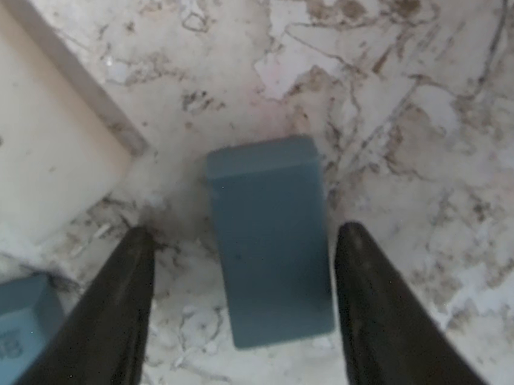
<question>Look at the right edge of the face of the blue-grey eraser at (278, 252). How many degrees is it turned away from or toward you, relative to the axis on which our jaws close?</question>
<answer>away by 3°</answer>
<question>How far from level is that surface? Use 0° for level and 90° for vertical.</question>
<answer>3°</answer>
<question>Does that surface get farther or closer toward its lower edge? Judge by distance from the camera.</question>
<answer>farther</answer>
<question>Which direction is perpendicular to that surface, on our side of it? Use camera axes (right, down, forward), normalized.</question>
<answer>x=0.09, y=0.56, z=-0.82</answer>
